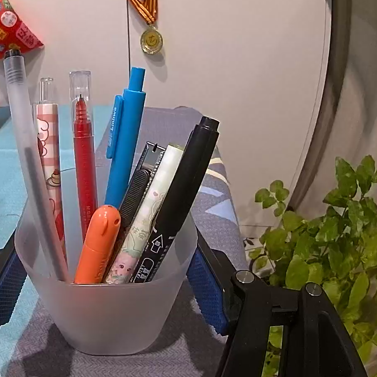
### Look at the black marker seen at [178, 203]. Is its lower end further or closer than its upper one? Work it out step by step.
Ends: lower [138, 284]; upper [211, 118]
Axis, upper to lower (right, down, forward): x=-0.38, y=0.89, z=0.26
Result: further

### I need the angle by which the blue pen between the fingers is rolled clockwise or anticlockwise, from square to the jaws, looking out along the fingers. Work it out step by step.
Ends: lower [114, 207]; upper [134, 67]
Axis, upper to lower (right, down, forward): x=-0.23, y=0.91, z=0.35
Fingers: x=-0.30, y=-0.36, z=0.88
Result: clockwise by 7°

